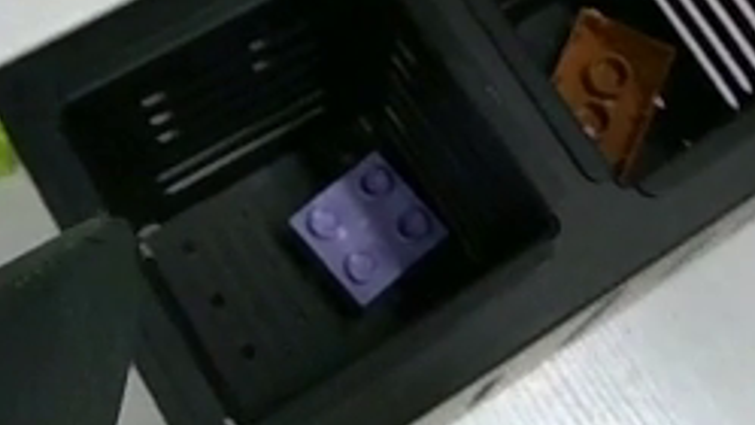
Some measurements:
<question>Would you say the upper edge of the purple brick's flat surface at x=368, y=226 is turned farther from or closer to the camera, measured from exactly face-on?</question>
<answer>farther</answer>
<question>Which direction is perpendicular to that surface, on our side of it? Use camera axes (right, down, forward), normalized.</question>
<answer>x=0.03, y=-0.19, z=-0.98</answer>
